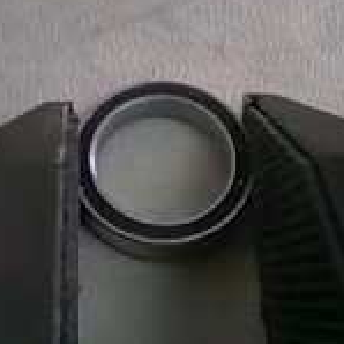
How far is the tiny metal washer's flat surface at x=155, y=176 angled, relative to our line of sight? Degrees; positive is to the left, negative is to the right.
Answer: -5
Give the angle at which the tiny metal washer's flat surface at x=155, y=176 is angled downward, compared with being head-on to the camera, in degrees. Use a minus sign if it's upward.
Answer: -26
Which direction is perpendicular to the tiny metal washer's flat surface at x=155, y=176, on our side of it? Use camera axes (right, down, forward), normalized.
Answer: (0.09, -0.45, -0.89)
